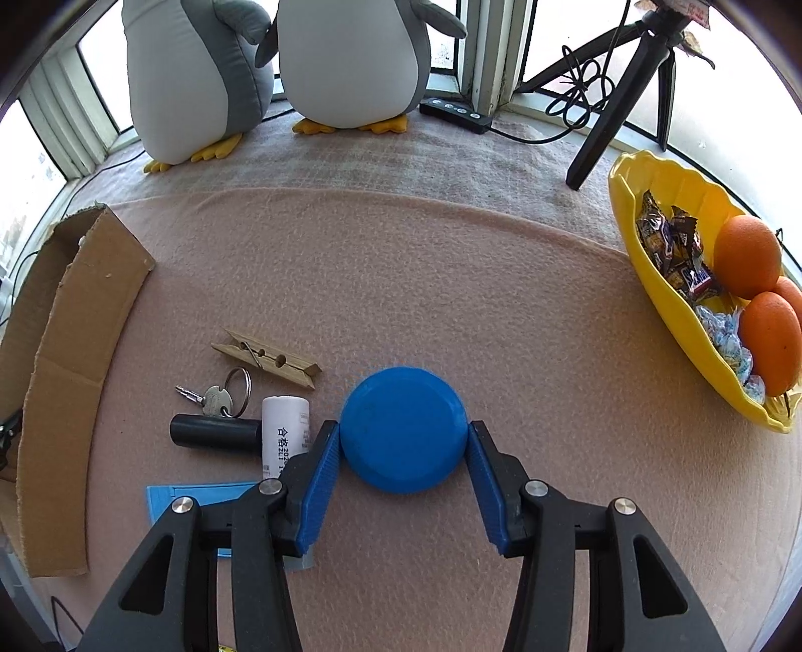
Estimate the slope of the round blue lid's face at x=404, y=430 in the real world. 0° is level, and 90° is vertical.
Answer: 8°
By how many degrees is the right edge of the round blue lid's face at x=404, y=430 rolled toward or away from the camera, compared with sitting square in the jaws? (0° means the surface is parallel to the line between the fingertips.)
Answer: 3° toward
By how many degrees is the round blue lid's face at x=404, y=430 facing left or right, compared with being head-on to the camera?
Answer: 2° left
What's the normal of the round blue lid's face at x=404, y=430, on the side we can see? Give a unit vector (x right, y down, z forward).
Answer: x=-0.05, y=-0.30, z=-0.95
